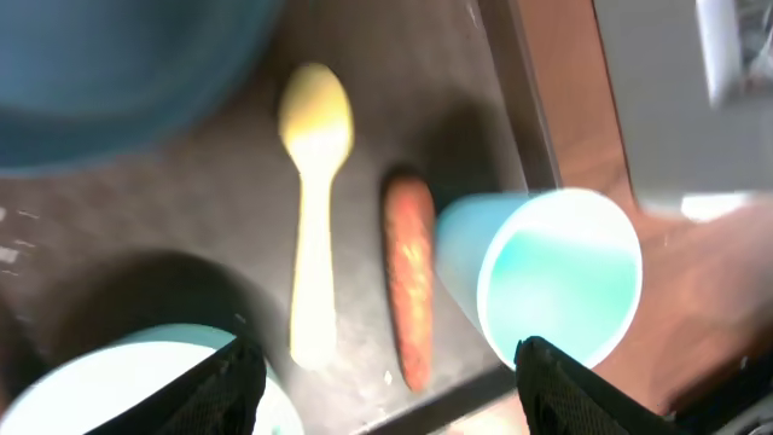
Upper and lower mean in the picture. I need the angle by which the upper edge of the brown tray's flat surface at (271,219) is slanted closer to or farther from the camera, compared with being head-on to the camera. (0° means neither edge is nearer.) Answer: closer to the camera by 9°
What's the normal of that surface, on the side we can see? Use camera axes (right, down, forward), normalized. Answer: x=0.23, y=0.14, z=-0.96
